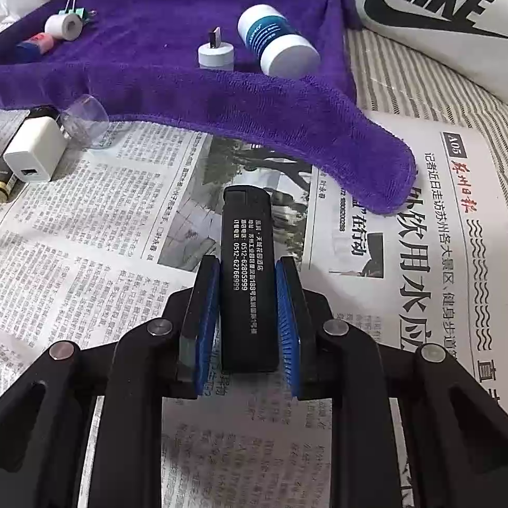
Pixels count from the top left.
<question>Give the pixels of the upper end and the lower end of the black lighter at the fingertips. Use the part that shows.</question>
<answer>(247, 184) and (249, 373)</answer>
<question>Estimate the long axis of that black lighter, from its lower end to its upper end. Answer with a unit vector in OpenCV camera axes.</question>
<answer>(-0.02, -0.90, 0.43)</answer>
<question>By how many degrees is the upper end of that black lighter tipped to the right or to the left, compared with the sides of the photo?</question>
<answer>To the left by 1°</answer>
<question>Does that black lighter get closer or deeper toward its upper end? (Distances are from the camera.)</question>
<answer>Deeper</answer>
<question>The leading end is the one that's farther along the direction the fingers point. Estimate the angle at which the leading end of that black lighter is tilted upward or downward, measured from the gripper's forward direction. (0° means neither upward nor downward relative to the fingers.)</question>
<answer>Upward by 37°</answer>
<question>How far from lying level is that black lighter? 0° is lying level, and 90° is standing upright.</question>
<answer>2°</answer>
